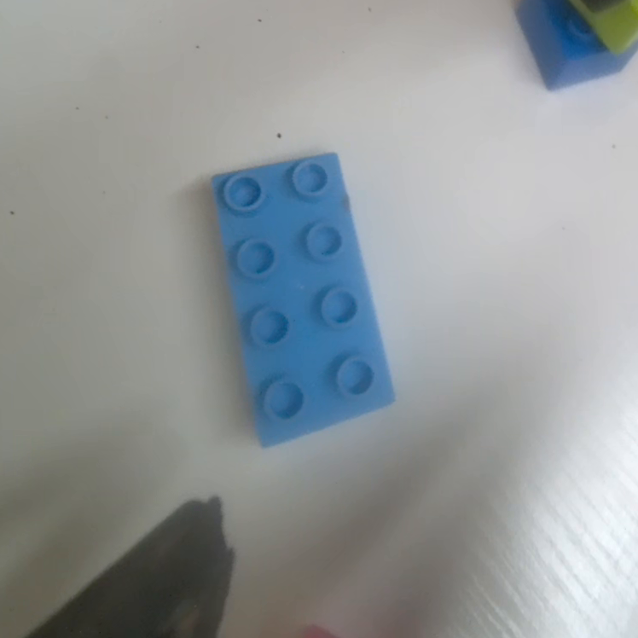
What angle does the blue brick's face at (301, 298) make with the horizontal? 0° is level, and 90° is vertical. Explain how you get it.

Normal (right, down, forward): (-0.06, -0.15, -0.99)
Up: (-0.05, -0.14, -0.99)
Result: 1 degree

